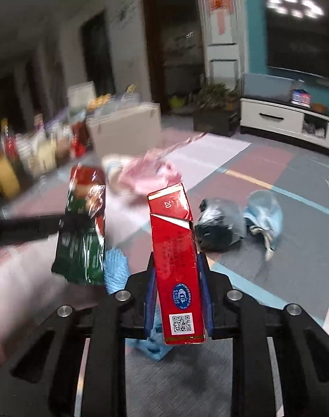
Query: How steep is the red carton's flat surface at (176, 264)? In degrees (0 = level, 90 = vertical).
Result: 35°.
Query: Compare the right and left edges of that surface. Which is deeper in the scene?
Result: The left edge.
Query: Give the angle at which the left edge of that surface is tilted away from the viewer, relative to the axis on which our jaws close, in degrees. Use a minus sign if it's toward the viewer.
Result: 8
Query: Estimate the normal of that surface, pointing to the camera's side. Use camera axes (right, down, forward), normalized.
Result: x=-0.21, y=-0.28, z=-0.94
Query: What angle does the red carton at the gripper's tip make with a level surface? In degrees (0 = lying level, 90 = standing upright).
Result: 35°.
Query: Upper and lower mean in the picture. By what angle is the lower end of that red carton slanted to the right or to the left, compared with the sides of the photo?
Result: 7° to the right.
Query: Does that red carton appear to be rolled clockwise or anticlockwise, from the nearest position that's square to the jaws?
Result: Anticlockwise.
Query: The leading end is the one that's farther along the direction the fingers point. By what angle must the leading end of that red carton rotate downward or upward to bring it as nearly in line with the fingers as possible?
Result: Turn it 58° downward.
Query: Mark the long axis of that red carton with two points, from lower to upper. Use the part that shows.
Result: (186, 344) and (166, 184)
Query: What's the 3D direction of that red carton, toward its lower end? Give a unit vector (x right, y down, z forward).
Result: x=0.10, y=0.95, z=-0.30
